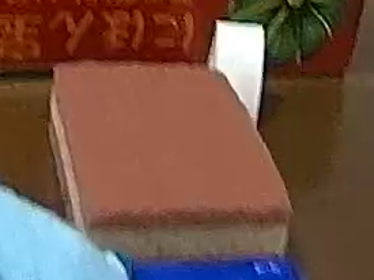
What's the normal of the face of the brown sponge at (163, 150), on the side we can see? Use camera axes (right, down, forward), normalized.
(0.13, -0.84, -0.53)
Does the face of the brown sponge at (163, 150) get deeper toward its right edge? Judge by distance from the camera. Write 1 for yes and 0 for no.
1
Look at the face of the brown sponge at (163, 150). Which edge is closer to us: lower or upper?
the lower edge
